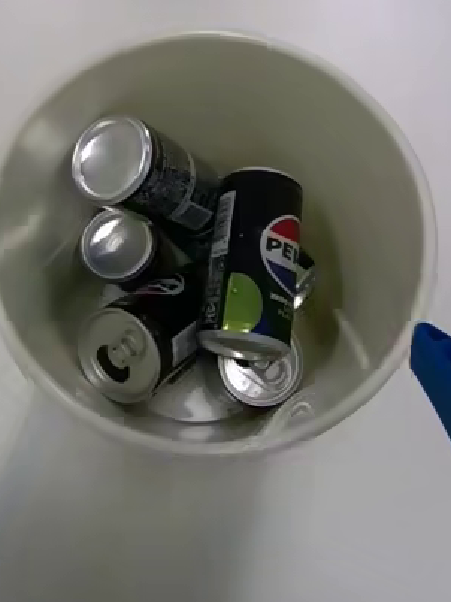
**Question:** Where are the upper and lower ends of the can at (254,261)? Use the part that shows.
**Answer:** (266,168) and (241,358)

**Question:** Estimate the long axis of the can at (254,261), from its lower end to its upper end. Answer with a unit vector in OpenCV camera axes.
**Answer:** x=0.15, y=-0.94, z=0.32

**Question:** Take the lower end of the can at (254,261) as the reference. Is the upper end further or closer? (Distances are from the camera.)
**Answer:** further

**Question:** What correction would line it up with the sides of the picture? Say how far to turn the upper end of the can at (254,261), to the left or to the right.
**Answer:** turn it 7° left

